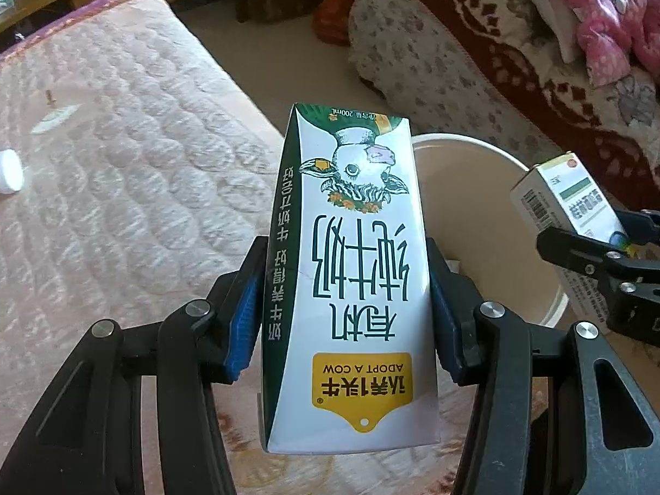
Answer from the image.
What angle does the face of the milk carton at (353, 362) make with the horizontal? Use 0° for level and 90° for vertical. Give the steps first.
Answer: Normal (right, down, forward): x=0.12, y=-0.29, z=-0.95
Up: x=0.04, y=-0.45, z=-0.89
Result: 11 deg
